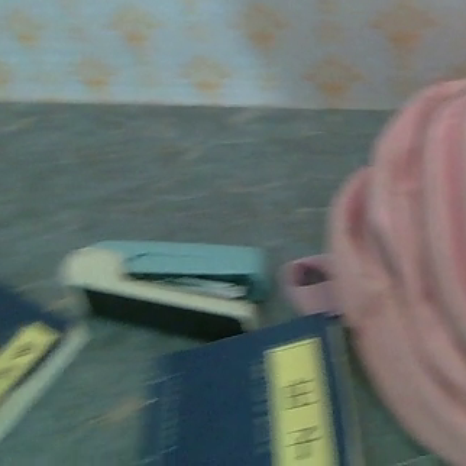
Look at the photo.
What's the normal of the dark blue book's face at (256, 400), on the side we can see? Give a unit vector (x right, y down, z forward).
[-0.37, -0.60, -0.71]
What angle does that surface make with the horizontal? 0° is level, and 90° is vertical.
12°.
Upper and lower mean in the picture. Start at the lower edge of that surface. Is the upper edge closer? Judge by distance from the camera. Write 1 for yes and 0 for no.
0
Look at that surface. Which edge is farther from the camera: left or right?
Left.
